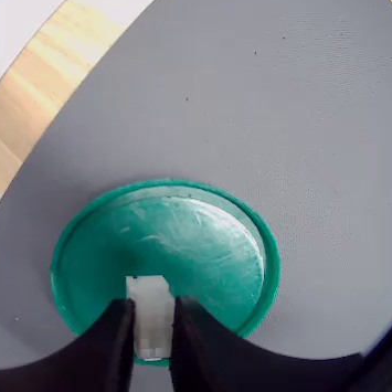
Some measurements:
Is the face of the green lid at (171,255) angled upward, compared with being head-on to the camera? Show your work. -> Normal (right, down, forward): x=0.09, y=0.14, z=-0.99
Result: no
